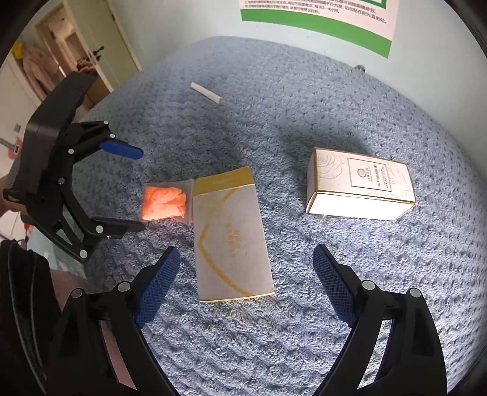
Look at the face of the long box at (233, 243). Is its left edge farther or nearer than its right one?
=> farther
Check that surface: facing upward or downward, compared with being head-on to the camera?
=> upward
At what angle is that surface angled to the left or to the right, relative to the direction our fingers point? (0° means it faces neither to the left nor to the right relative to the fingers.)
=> 11° to the left
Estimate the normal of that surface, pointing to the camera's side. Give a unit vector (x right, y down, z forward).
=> [-0.15, -0.45, -0.88]
